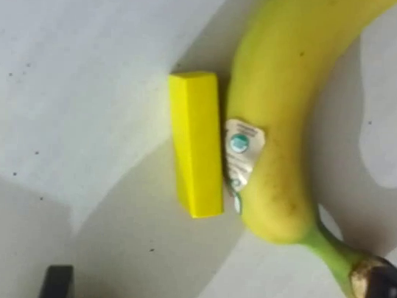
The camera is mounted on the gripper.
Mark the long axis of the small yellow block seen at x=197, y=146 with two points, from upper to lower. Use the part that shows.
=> x=191, y=71 and x=202, y=217
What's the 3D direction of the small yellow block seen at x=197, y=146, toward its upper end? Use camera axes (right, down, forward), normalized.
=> x=-0.09, y=-0.98, z=-0.19
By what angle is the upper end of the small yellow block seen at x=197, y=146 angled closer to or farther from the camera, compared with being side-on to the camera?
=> Closer by 11°.
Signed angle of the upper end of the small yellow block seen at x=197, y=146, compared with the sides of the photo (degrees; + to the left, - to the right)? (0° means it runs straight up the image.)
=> 4
